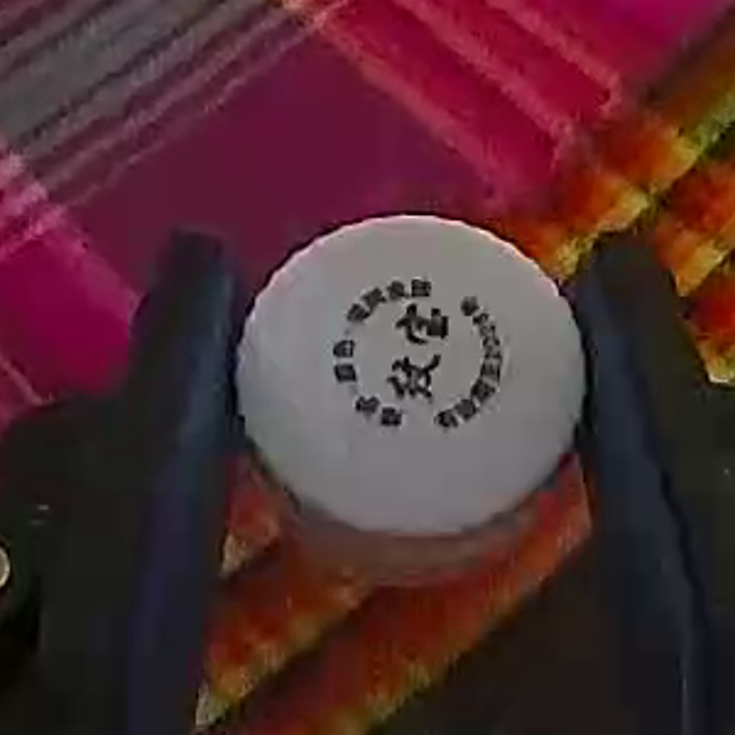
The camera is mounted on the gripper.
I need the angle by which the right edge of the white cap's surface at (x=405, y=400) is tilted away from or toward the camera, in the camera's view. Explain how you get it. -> Normal (right, down, forward): (-0.05, -0.28, -0.96)
Result: Toward the camera by 2 deg.
